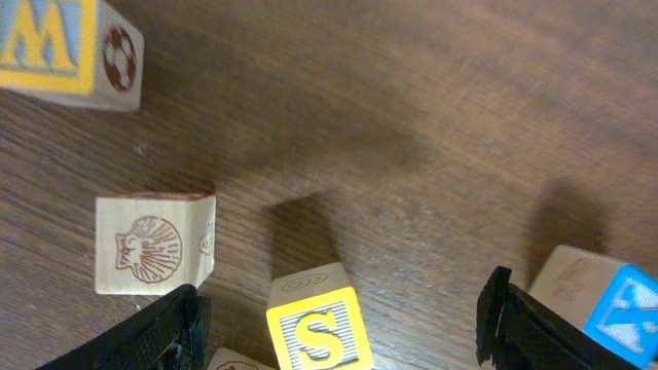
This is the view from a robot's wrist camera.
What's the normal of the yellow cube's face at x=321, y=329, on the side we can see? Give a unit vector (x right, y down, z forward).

x=0.10, y=-0.03, z=-0.99

